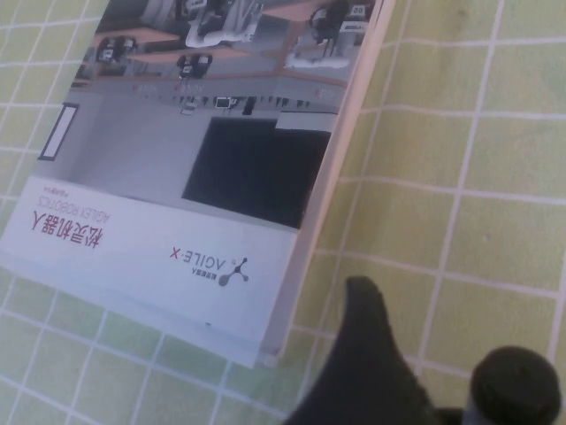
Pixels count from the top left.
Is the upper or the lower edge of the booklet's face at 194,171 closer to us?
lower
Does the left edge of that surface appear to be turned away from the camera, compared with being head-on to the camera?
yep
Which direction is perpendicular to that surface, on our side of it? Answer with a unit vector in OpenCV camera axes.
(-0.46, -0.35, -0.82)
